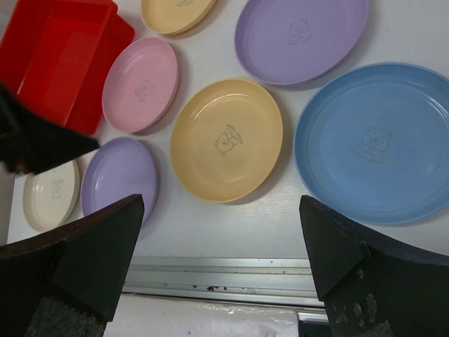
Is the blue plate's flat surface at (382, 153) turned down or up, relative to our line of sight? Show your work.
Normal (right, down, forward): (-0.48, -0.14, -0.87)
Result: up
